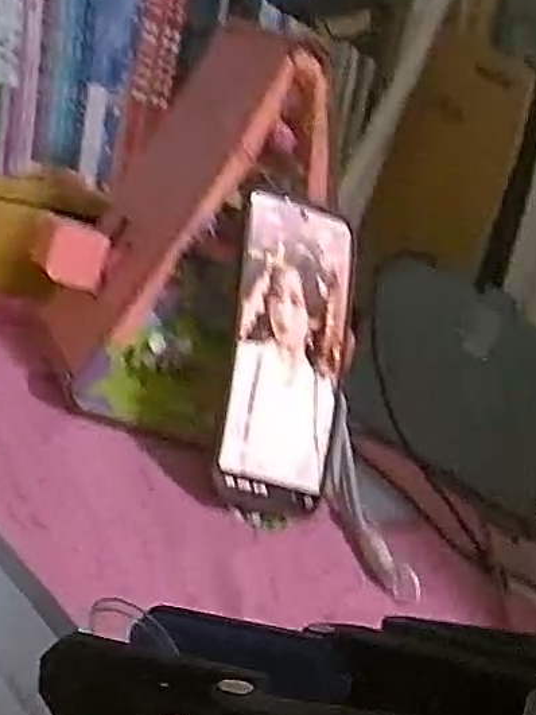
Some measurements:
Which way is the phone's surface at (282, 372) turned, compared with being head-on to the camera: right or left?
right
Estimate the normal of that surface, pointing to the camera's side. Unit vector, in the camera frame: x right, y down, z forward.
(0.50, -0.04, -0.87)
